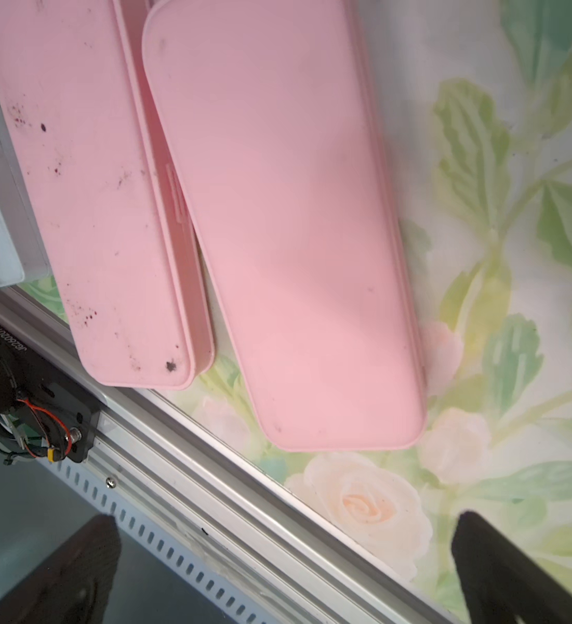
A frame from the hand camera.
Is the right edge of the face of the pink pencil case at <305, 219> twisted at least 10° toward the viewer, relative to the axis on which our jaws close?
yes
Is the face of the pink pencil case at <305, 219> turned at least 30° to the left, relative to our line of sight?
no
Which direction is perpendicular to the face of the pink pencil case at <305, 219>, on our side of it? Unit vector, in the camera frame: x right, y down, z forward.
(-0.33, 0.32, -0.89)
